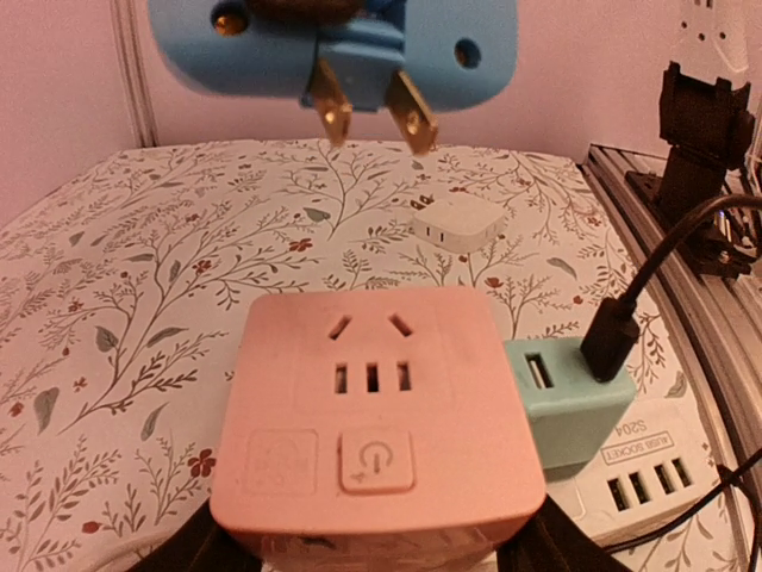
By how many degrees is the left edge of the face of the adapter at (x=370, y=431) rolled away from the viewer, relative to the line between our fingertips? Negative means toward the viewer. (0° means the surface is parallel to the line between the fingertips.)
1
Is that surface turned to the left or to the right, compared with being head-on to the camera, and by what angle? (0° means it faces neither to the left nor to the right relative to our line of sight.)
2° to the left.
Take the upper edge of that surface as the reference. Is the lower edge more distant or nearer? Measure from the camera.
Nearer.
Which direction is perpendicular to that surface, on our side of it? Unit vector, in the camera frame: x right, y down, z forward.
[-0.01, -0.74, -0.67]
